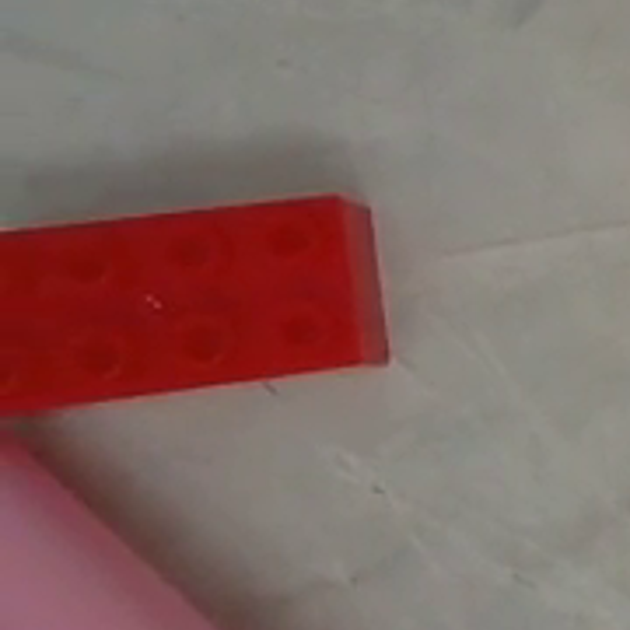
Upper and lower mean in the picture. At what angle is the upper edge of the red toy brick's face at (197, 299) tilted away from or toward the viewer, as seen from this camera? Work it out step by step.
Normal (right, down, forward): (-0.23, 0.04, -0.97)
Result: Toward by 2°
